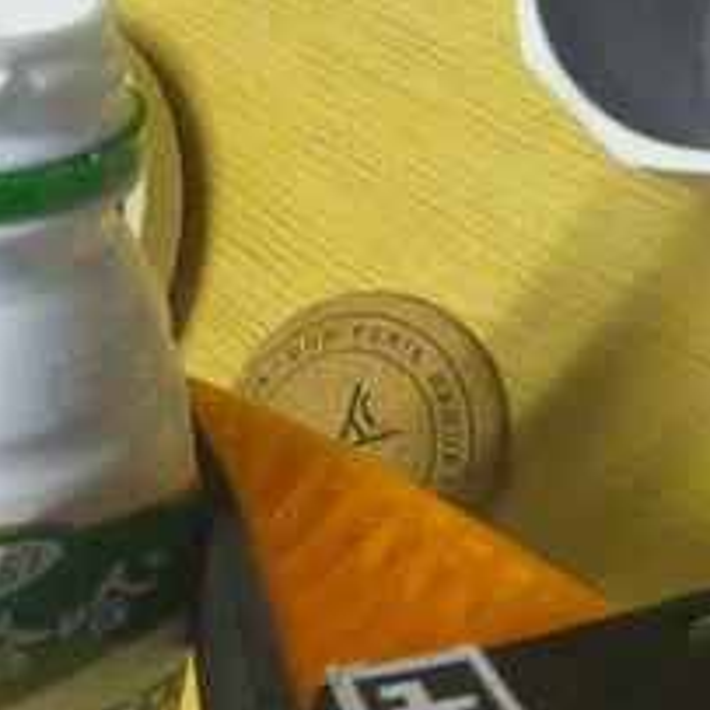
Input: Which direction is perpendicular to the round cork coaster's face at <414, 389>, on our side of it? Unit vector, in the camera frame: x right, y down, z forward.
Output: x=-0.58, y=-0.22, z=-0.78
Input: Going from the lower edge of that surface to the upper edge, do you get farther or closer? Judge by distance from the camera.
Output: farther
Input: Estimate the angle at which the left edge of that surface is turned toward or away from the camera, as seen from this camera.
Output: 34 degrees away
